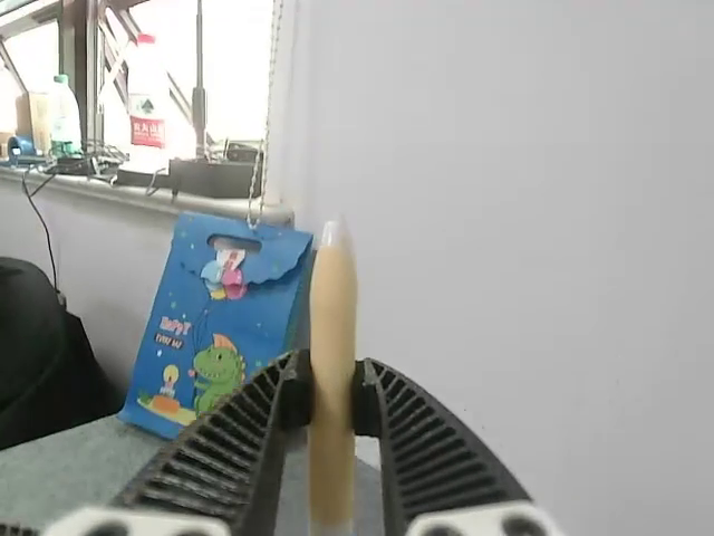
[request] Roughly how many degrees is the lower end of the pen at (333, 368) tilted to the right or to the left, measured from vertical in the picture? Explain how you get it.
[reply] Ends: lower (331, 535); upper (335, 221)
Result: left by 1 deg
